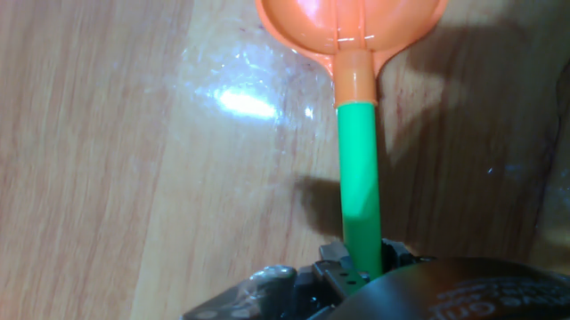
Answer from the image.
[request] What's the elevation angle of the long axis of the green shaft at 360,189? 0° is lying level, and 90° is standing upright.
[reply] 21°
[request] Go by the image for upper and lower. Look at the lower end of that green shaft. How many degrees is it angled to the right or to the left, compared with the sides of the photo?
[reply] to the right by 3°
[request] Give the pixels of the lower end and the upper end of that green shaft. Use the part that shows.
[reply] 365,278 and 356,102
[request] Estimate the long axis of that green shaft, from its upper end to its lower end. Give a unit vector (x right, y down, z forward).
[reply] x=0.03, y=0.99, z=-0.16
